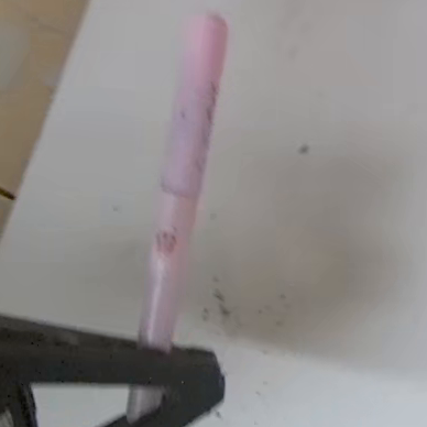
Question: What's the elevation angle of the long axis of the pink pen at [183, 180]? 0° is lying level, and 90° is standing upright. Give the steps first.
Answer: Ends: lower [155, 347]; upper [210, 12]
Axis, upper to lower (right, down, forward): x=-0.17, y=0.98, z=0.05
Up: x=-0.80, y=-0.33, z=-0.50
Result: 12 degrees

